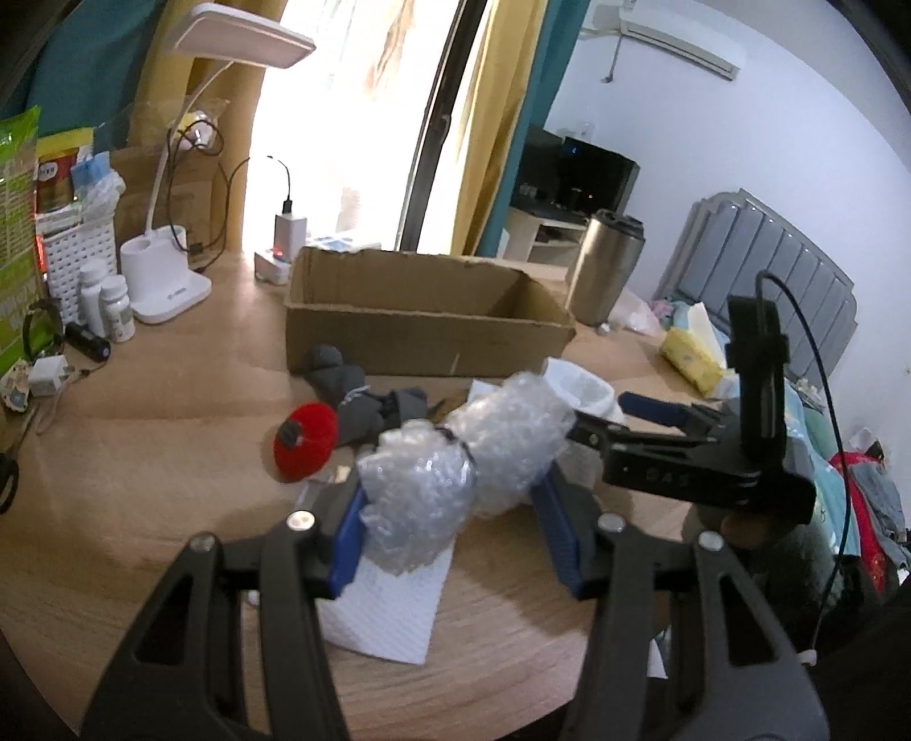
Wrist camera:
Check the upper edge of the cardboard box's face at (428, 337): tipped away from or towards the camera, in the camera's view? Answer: Towards
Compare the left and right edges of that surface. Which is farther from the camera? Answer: Right
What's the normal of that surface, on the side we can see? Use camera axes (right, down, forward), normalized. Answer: x=0.21, y=0.74, z=-0.64
